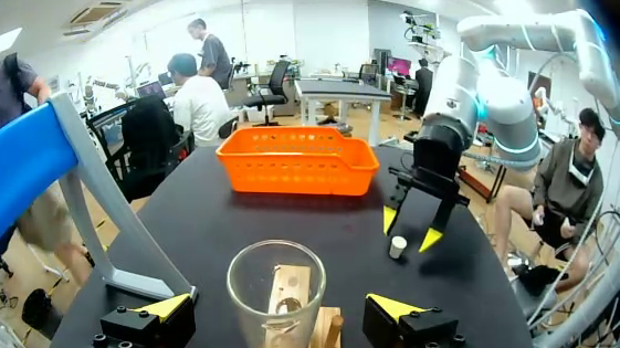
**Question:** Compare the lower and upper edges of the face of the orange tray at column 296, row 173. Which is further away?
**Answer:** Lower.

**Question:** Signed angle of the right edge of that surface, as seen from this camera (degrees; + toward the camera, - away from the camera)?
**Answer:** 6

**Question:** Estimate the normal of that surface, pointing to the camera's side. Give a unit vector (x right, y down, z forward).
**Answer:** [-0.05, 0.61, -0.79]

